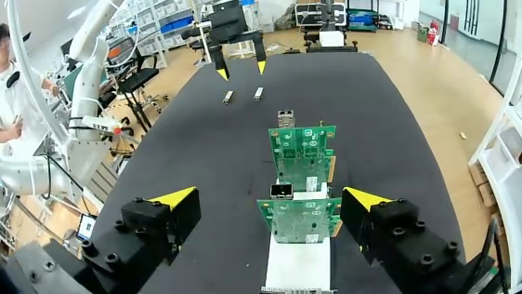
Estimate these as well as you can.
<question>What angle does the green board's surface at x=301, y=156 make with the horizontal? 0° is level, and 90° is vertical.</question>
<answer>88°</answer>
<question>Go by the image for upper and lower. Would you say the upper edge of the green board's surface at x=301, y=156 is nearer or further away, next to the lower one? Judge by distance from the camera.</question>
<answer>nearer</answer>
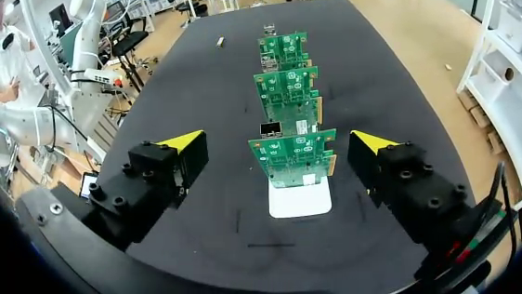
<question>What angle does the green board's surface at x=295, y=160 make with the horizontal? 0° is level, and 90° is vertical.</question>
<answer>89°</answer>
